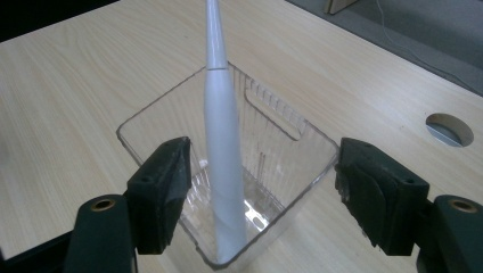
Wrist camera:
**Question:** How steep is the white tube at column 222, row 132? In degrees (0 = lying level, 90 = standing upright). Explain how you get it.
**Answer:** Ends: upper column 212, row 0; lower column 231, row 262
Axis, lower to upper (right, down, forward): x=-0.07, y=-0.99, z=-0.07
Up: x=-0.01, y=-0.57, z=-0.82
Result: 39°

